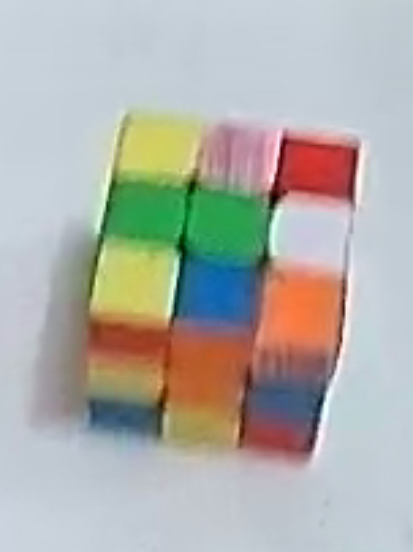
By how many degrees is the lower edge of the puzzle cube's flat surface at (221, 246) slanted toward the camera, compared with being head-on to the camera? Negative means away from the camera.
32
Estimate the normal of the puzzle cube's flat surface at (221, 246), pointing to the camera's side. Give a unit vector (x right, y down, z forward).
(0.05, -0.51, -0.86)
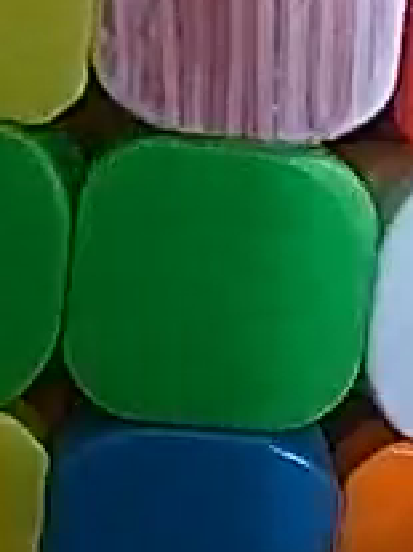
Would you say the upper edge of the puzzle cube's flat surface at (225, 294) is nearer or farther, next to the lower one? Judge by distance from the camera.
Nearer
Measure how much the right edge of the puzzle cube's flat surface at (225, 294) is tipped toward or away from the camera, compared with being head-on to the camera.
7° away from the camera
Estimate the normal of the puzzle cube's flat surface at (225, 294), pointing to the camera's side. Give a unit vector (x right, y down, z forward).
(0.11, 0.24, -0.96)
